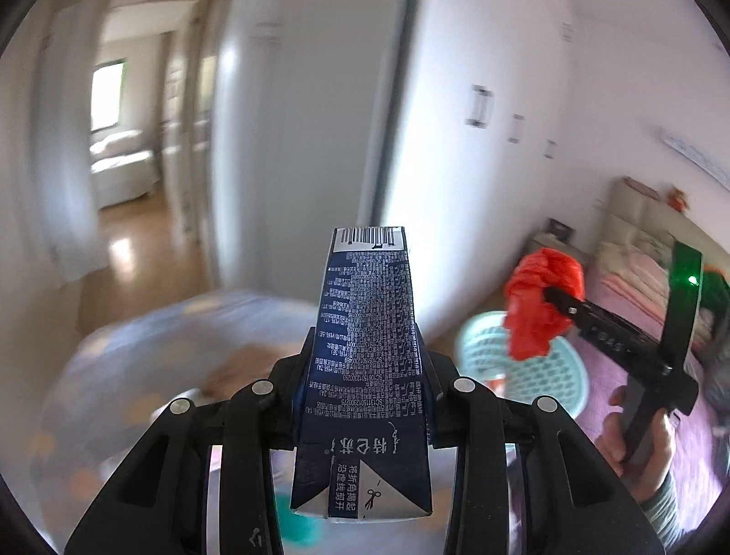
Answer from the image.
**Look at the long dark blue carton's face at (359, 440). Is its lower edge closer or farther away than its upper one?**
Closer

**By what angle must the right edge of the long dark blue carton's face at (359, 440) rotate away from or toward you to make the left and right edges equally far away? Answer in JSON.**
{"turn": "away", "degrees": 2}

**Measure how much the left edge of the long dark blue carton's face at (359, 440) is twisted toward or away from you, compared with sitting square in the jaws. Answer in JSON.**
{"direction": "away", "degrees": 2}

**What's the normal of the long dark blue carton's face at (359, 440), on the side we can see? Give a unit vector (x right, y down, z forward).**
[-0.01, -0.77, -0.63]

